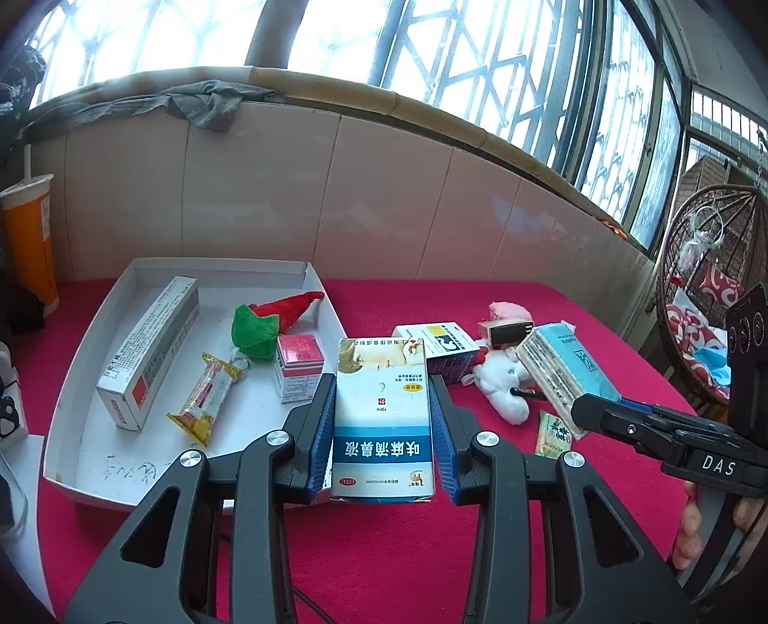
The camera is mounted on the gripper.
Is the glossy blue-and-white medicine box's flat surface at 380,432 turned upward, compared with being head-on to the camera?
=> yes
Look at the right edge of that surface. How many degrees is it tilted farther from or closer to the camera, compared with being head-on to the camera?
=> 0°
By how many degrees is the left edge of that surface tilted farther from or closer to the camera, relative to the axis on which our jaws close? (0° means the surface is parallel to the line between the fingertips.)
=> 1° farther from the camera
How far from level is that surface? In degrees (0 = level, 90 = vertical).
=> 28°
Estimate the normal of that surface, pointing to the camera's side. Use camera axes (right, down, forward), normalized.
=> [0.00, -0.55, -0.83]
